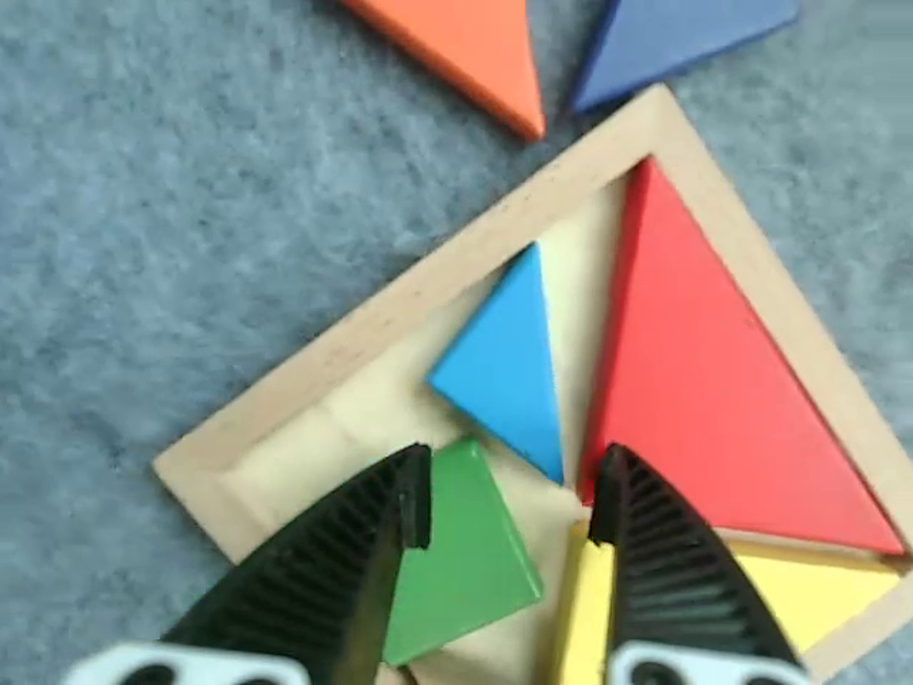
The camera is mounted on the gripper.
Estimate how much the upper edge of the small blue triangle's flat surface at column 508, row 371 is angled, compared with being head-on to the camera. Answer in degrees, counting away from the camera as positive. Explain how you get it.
Normal (right, down, forward): (0.05, 0.09, -1.00)
Result: -8
